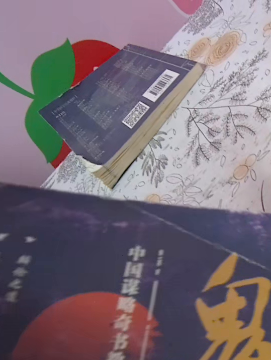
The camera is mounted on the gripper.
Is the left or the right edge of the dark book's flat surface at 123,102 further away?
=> The left edge.
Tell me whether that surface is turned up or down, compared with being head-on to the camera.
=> Up.
